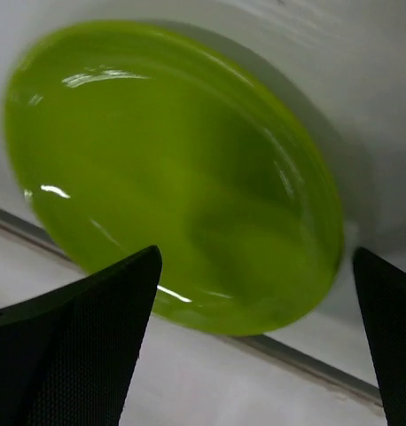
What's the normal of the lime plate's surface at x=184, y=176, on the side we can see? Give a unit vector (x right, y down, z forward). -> [-0.43, 0.57, -0.70]
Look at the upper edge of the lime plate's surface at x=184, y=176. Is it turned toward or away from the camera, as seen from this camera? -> toward
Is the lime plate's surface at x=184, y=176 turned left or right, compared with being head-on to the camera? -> left
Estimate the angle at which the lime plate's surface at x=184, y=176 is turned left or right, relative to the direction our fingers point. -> 17° left
